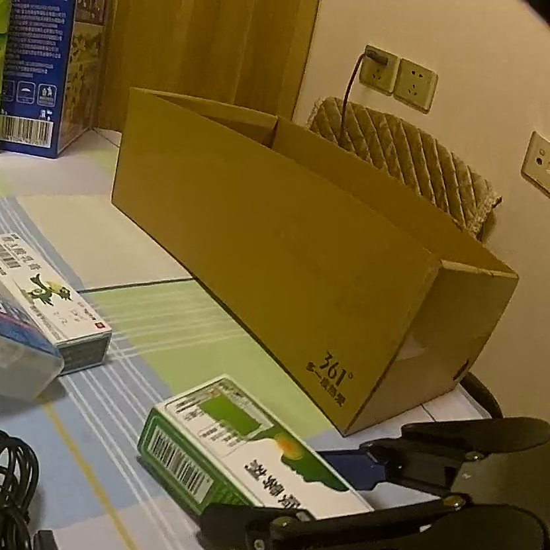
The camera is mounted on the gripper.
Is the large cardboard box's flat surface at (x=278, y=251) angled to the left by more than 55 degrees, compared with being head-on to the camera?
nope
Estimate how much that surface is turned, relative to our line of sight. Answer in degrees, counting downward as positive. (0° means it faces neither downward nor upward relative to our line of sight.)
2
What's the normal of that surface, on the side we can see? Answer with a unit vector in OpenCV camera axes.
(-0.67, 0.06, -0.74)
